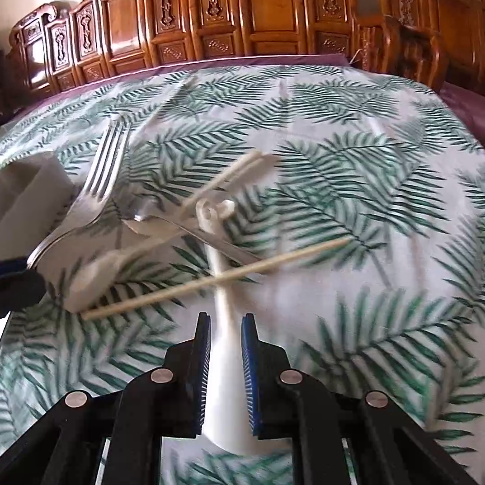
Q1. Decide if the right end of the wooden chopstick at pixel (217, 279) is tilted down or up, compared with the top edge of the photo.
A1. up

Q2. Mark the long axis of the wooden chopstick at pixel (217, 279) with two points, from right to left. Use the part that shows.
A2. (352, 236) and (81, 317)

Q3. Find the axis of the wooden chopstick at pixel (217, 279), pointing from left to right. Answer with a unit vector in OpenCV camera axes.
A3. [0.95, -0.28, 0.11]

